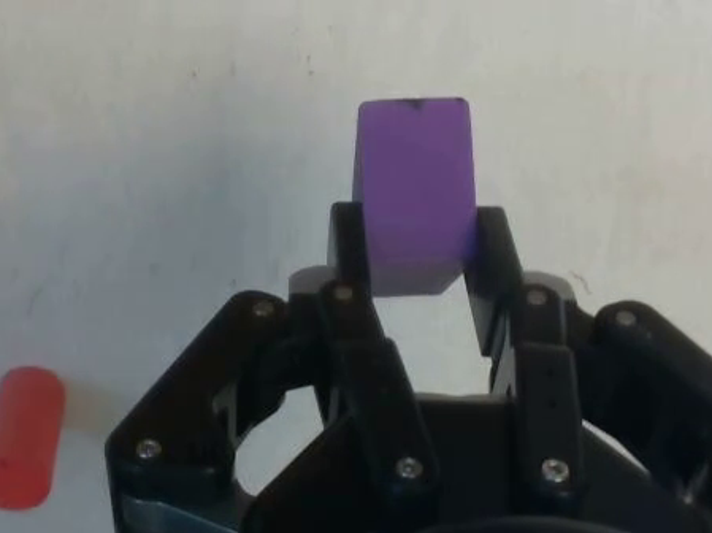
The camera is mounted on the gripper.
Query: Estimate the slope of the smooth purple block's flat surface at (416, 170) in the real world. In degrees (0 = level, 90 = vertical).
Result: 46 deg
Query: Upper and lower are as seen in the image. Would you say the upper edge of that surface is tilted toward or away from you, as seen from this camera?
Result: Away from me
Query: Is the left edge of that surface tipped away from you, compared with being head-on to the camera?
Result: No
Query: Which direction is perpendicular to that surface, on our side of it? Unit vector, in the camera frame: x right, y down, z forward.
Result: [0.08, -0.29, -0.95]
